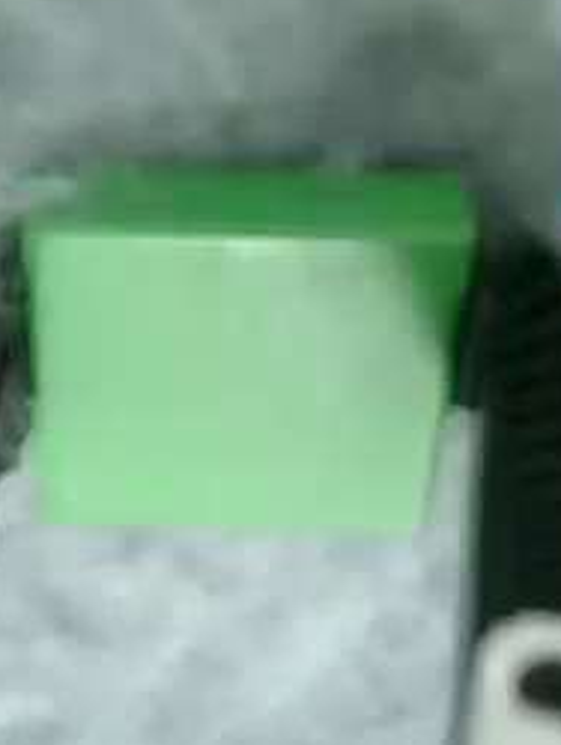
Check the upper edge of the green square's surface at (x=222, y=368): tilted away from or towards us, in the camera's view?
Towards us

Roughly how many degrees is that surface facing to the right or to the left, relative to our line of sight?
2° to the right

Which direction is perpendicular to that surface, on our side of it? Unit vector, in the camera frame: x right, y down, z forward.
(0.06, 0.70, -0.71)

